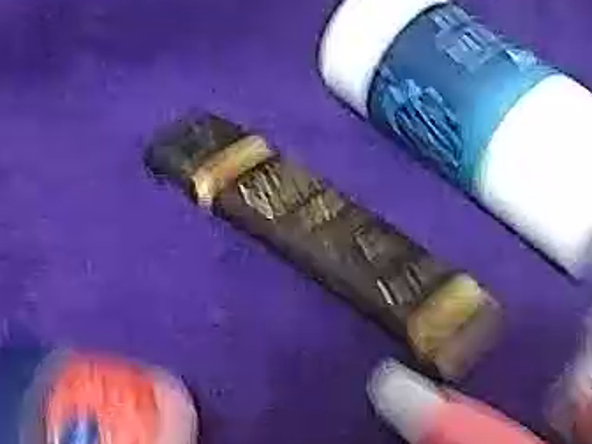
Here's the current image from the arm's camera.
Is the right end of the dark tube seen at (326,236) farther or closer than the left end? closer
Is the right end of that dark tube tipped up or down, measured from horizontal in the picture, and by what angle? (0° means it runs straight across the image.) 36° down
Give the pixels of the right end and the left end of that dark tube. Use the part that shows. (484,355) and (162,124)
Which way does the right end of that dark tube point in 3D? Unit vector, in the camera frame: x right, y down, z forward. [0.75, 0.53, -0.39]
